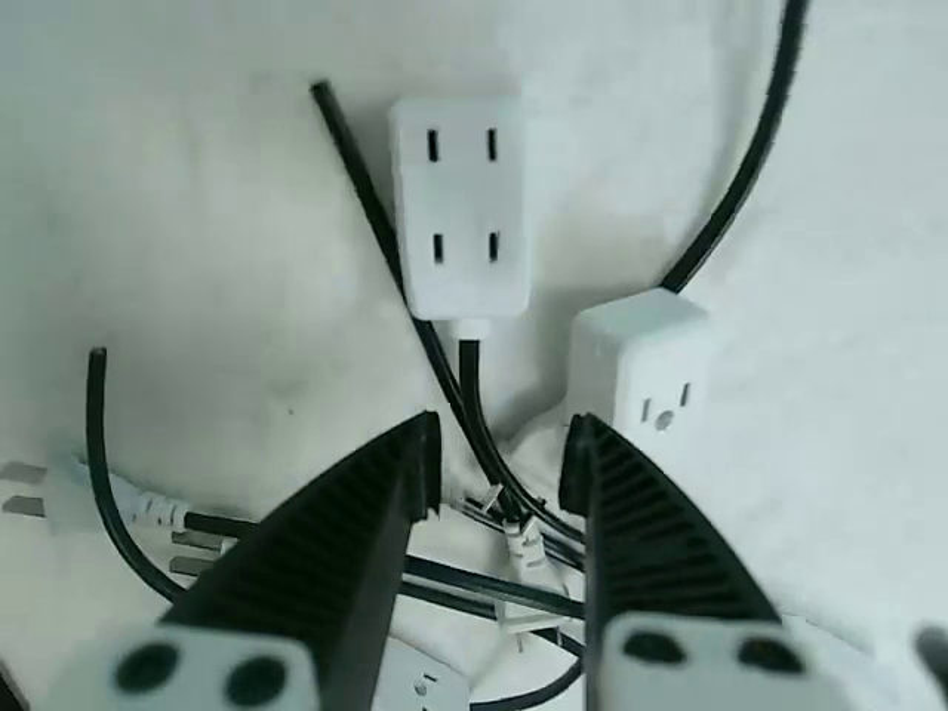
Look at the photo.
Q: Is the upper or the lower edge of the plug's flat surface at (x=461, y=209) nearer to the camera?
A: The upper edge.
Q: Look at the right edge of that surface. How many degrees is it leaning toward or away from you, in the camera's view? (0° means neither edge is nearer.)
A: 0 degrees.
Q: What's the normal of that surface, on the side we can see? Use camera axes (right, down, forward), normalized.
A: x=0.01, y=0.46, z=-0.89
